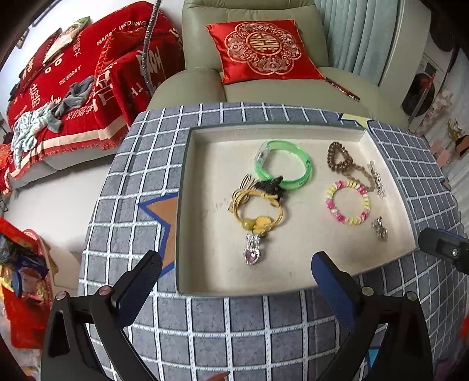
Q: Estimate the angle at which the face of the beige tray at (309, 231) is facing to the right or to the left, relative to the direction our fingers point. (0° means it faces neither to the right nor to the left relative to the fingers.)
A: 4 deg left.
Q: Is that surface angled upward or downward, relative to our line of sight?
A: Up.
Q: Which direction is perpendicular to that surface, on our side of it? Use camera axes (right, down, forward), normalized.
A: [-0.04, -0.51, -0.86]
